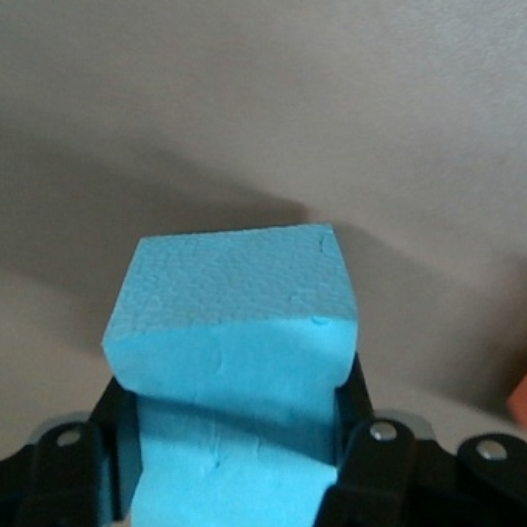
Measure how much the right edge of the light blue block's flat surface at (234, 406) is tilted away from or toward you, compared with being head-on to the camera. 3° toward
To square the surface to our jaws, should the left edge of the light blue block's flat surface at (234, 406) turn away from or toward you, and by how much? turn it 1° away from me
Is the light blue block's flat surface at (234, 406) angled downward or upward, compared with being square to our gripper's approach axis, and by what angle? 8° down
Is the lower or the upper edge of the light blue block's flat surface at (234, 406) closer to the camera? upper
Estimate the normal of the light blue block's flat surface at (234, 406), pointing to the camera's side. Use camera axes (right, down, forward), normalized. [0.00, 0.42, -0.91]
